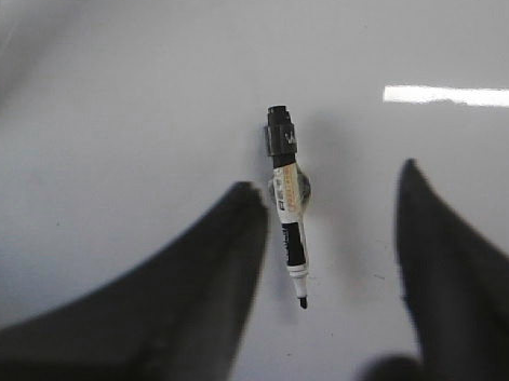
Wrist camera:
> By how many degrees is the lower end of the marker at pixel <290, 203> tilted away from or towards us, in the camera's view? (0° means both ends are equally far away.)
Away by 8 deg.
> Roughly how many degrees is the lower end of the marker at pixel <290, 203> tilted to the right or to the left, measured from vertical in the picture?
Right by 8 deg.
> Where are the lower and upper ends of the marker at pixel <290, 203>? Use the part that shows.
<304, 308> and <277, 106>
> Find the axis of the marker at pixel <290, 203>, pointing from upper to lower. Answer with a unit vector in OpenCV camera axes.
(0.14, 0.99, 0.10)
